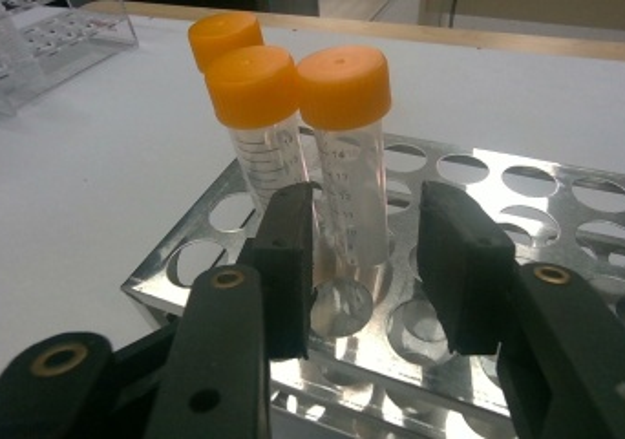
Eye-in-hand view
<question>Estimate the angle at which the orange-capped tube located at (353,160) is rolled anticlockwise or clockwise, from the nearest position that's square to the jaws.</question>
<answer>anticlockwise by 7°</answer>
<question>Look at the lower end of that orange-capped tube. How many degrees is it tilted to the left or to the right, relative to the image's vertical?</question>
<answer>to the right by 5°</answer>
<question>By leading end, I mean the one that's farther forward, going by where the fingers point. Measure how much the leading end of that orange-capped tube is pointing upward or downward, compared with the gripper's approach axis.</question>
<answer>downward by 63°</answer>
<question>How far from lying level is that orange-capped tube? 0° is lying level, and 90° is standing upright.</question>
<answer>87°</answer>
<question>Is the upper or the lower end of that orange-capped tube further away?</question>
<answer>the lower end</answer>
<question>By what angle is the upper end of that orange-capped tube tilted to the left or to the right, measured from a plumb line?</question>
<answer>to the left by 3°</answer>
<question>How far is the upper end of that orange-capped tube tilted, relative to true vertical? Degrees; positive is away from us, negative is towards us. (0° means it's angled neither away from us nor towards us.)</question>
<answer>0</answer>
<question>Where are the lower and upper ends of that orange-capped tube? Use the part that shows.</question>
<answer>(362,266) and (343,46)</answer>
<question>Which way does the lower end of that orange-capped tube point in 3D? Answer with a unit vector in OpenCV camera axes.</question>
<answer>x=0.14, y=0.70, z=0.70</answer>
